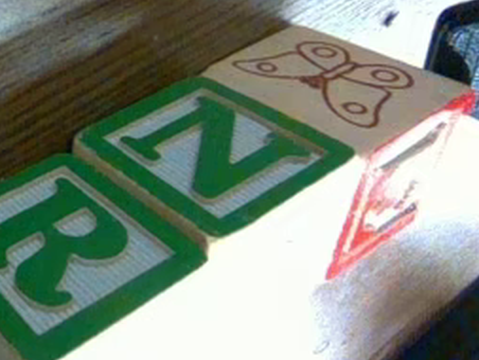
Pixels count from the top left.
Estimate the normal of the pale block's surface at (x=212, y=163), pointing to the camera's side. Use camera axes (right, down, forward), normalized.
x=0.19, y=-0.74, z=-0.64

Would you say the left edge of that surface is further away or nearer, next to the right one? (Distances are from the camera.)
Nearer.

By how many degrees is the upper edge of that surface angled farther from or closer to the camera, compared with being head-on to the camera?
50 degrees farther.

